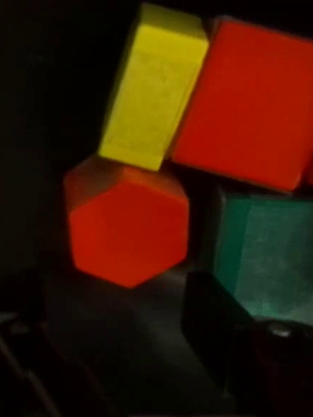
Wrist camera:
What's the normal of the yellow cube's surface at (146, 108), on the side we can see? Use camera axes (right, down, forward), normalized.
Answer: (0.07, 0.42, -0.90)
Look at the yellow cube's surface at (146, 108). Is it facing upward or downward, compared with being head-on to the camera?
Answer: down
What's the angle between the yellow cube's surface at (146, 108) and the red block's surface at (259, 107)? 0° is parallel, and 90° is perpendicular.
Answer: 4 degrees
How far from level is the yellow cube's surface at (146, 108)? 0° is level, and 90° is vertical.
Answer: 3 degrees
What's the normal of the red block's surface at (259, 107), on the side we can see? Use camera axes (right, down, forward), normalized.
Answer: (0.04, 0.37, -0.93)
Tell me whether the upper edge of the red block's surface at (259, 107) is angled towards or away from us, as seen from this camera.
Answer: towards
